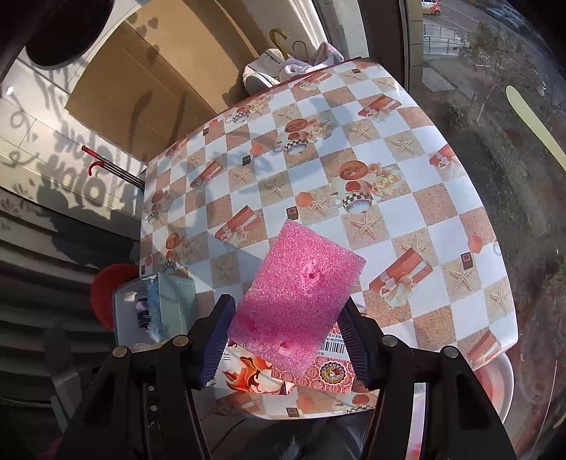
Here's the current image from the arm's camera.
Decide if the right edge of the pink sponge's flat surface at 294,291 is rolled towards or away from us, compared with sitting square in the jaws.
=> Towards us
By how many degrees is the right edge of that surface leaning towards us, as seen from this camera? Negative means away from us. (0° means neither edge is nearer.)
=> 7
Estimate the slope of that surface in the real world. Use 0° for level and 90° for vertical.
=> 12°
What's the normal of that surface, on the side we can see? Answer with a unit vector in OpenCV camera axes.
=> (-0.17, -0.35, -0.92)
